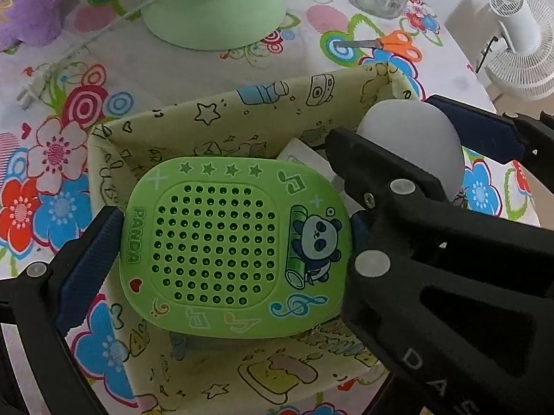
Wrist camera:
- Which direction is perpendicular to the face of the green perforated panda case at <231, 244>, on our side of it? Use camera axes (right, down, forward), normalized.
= x=0.11, y=-0.24, z=-0.96
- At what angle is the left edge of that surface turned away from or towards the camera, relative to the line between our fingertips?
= away by 2 degrees
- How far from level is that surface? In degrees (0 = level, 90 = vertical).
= 4 degrees
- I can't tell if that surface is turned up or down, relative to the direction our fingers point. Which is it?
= up
